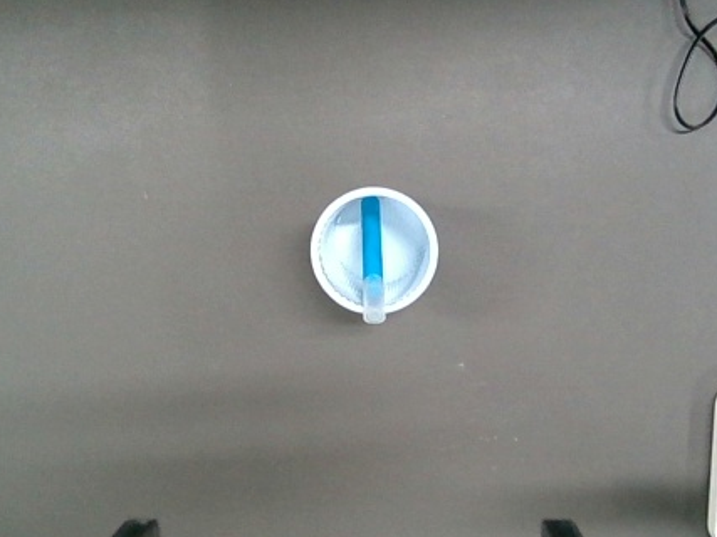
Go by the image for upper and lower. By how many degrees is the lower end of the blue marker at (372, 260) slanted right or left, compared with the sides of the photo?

2 degrees right

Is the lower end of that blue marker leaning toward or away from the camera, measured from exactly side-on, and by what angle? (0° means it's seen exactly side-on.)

26 degrees toward the camera

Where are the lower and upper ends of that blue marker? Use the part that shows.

(374, 323) and (369, 197)

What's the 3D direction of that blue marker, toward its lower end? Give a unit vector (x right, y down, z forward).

[0.03, 0.91, -0.42]

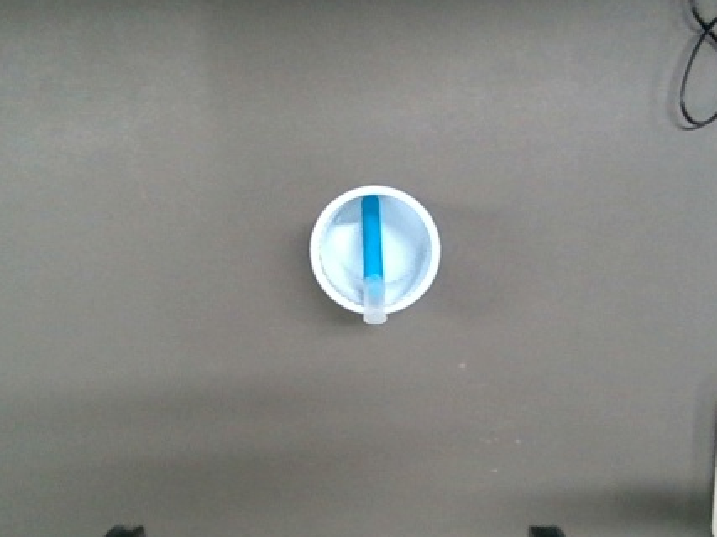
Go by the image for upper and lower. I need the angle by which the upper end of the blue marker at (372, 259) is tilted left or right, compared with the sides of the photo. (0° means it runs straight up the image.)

2 degrees left

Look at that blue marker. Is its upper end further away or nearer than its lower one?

further away

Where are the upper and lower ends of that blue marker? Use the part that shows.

(370, 195) and (374, 323)

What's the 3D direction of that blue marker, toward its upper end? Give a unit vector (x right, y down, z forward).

[-0.01, -0.79, 0.61]

